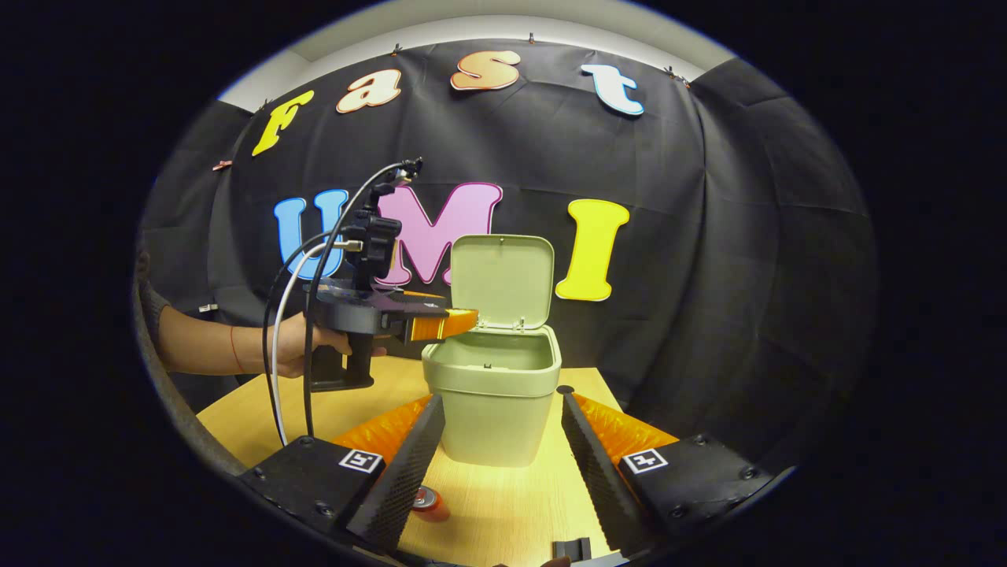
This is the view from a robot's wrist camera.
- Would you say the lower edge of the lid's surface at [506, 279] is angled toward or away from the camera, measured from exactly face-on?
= Away
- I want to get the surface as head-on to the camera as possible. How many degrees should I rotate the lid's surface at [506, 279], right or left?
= Turn it right by 6°
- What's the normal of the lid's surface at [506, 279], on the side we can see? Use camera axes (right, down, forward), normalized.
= x=-0.12, y=0.21, z=-0.97
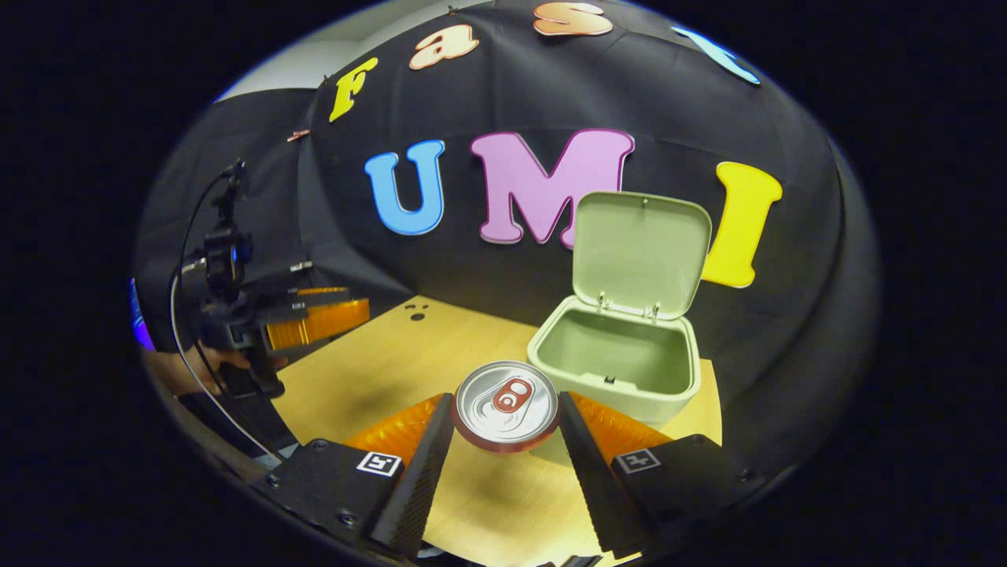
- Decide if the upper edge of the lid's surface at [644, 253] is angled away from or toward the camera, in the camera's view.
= Toward
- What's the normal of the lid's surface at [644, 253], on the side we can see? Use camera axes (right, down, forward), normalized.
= x=-0.55, y=0.39, z=-0.74
